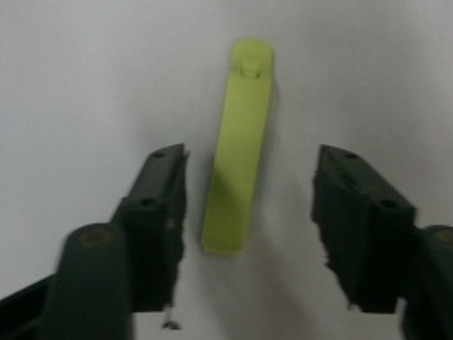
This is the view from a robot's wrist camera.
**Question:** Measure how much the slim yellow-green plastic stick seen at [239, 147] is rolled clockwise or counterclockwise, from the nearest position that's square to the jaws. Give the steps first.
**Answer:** Ends: upper [256, 39]; lower [221, 254]
Axis, lower to upper (right, down, forward): x=0.16, y=-0.99, z=-0.03
Fingers: x=-0.04, y=-0.34, z=0.94
Result: 9° clockwise

